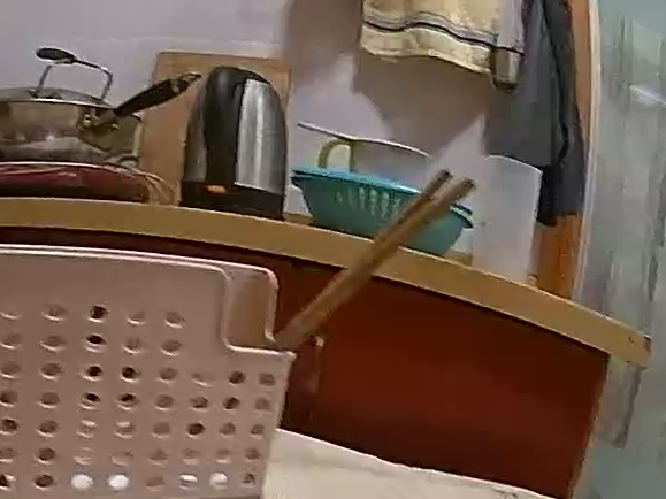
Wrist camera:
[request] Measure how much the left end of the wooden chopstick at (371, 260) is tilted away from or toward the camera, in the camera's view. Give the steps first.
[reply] Ends: left (279, 351); right (463, 172)
Axis, right to left (right, down, forward): x=-0.69, y=0.72, z=0.09
Result: 3° away
